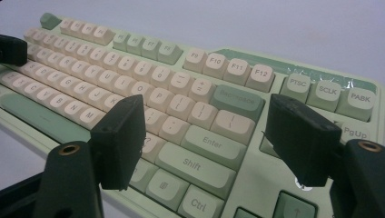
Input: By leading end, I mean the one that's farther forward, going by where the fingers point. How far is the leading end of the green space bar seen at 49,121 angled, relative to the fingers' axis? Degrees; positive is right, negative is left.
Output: -65
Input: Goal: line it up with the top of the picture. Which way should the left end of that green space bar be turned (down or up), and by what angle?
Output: Turn it down by 27 deg
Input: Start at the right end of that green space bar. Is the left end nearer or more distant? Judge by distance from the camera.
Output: More distant
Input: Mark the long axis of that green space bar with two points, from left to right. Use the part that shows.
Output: 1,97 and 87,141
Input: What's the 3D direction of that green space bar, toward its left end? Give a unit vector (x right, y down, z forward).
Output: (-0.89, -0.30, 0.33)
